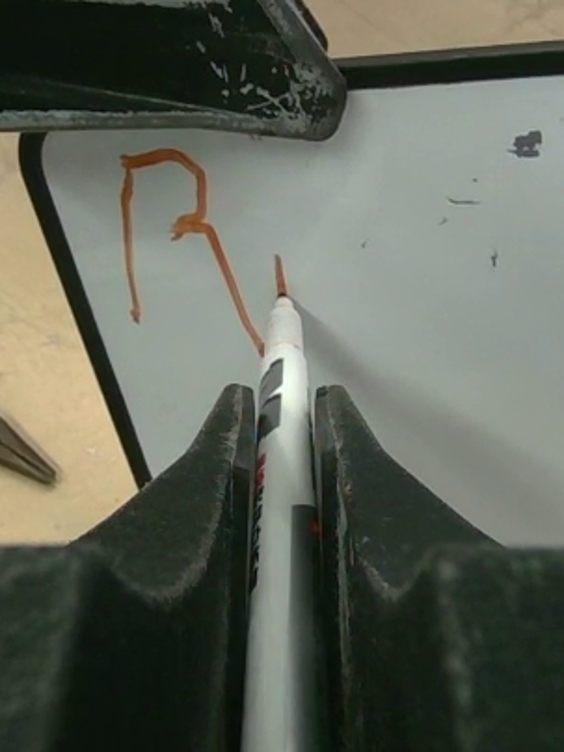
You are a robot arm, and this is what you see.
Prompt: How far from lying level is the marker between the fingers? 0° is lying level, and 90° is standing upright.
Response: 31°.

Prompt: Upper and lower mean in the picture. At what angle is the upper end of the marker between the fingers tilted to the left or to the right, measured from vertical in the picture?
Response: 0°.

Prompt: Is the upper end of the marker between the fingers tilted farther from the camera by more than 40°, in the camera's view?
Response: Yep.

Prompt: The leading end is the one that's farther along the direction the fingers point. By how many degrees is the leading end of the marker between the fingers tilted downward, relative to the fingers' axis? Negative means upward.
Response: 25

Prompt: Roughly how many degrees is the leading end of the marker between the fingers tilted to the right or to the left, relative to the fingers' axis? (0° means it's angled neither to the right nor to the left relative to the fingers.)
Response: 1° left.

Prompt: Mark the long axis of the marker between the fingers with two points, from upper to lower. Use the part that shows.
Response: 285,257 and 284,751

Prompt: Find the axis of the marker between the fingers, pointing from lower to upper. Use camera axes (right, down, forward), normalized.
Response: (0.00, -0.44, 0.90)

